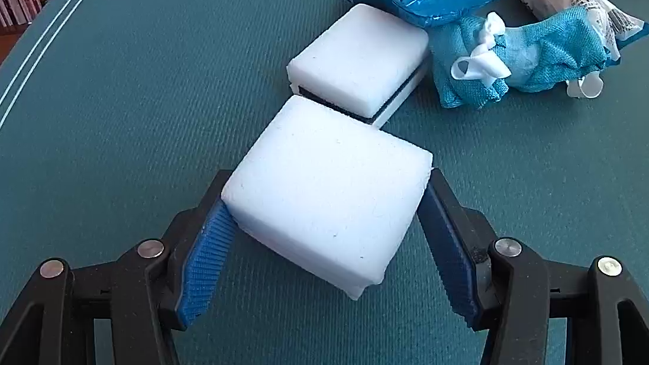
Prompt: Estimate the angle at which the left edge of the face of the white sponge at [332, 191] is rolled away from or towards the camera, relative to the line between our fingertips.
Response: 2° towards the camera

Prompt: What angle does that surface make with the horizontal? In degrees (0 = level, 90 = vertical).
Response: 7°

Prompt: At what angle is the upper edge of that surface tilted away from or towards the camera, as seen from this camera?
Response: 20° away from the camera

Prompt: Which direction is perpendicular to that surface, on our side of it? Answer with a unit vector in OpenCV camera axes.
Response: (0.03, -0.36, -0.93)

